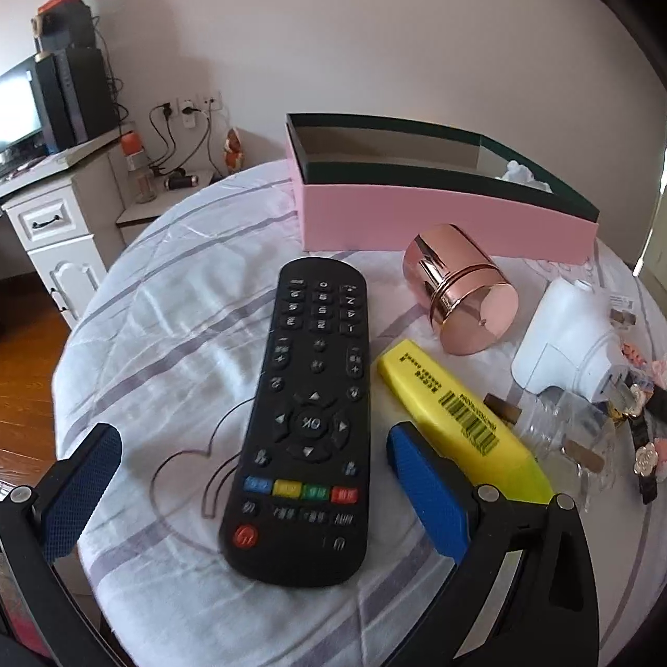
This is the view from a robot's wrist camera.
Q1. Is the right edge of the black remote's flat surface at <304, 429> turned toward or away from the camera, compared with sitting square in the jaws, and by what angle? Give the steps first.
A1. Normal (right, down, forward): (0.14, -0.67, -0.73)
Line between the fingertips: (0.96, 0.01, 0.27)
Result: Toward by 4°.

